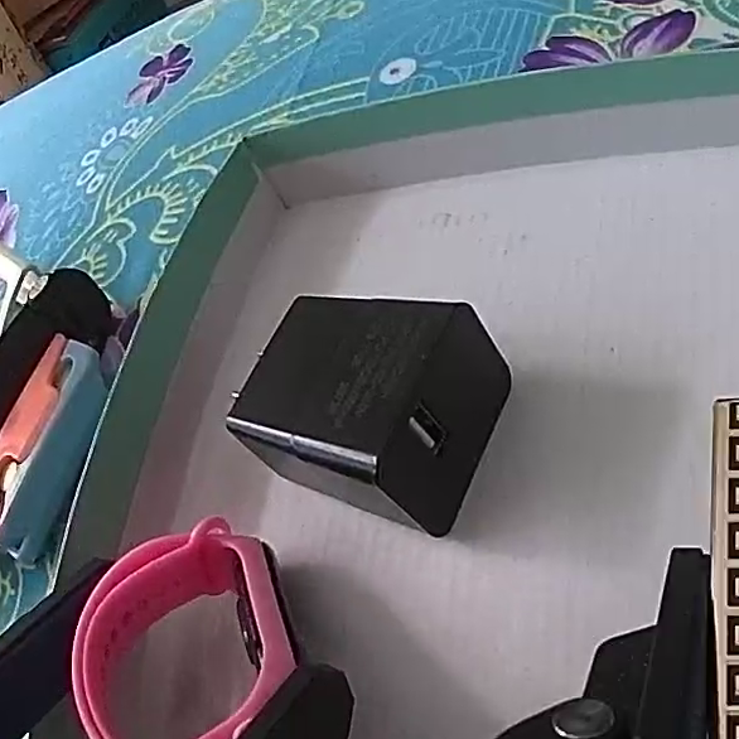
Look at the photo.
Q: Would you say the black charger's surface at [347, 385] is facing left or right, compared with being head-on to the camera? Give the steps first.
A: Normal (right, down, forward): x=-0.53, y=-0.55, z=-0.64
Result: left
